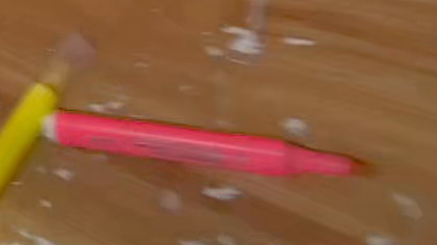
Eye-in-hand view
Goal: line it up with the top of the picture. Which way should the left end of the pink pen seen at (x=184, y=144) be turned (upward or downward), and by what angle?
Turn it 8° downward.

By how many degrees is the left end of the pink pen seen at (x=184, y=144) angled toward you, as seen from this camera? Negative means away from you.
-6

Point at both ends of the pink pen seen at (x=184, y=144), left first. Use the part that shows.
(x=44, y=125) and (x=355, y=168)

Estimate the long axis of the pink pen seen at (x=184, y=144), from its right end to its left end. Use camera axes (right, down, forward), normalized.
[-1.00, -0.04, 0.08]

